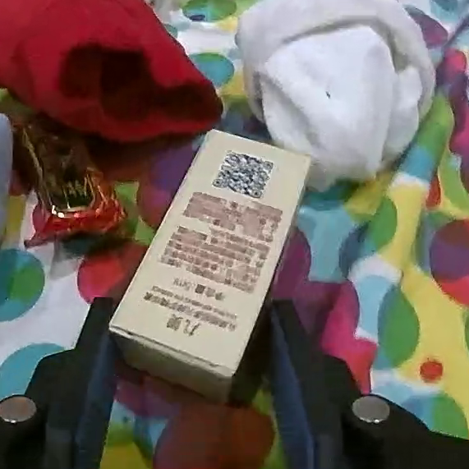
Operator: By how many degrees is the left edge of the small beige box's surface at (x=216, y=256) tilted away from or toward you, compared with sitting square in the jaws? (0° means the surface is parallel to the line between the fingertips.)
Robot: 2° away from me
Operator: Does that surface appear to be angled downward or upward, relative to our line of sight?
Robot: Upward
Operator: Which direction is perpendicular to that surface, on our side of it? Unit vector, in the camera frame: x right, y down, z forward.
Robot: x=0.04, y=-0.53, z=-0.85
